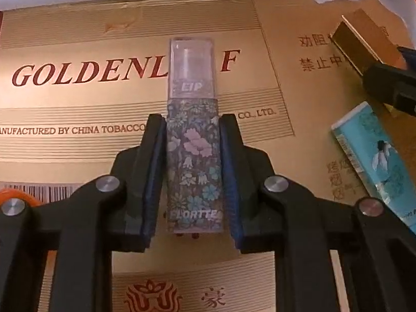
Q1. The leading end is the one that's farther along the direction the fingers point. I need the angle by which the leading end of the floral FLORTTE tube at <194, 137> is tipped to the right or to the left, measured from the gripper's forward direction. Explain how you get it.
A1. Ends: upper <193, 37>; lower <196, 235>
Axis, lower to upper (right, down, forward): [-0.03, -0.95, 0.31]
Fingers: [-0.05, -0.59, 0.81]
Result: 1° left

